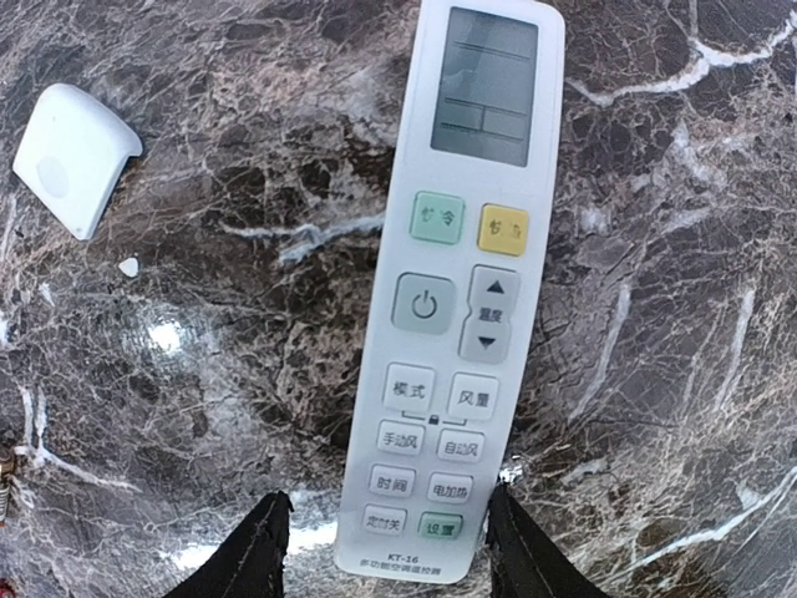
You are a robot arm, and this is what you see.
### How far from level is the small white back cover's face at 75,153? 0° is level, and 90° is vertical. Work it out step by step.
Normal (right, down, forward): [0.00, 0.10, -0.99]
Up: [0.01, 0.08, -1.00]
Result: 2 degrees

